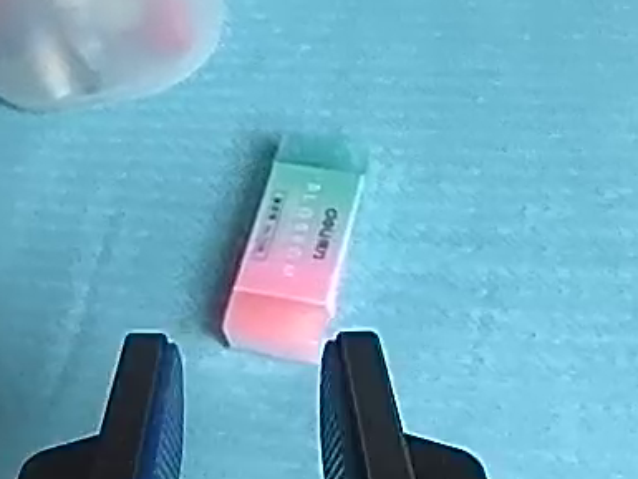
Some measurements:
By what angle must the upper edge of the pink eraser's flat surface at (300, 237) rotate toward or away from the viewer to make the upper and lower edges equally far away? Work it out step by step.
Normal (right, down, forward): (-0.10, -0.49, -0.86)
Result: turn it toward the viewer by 30°
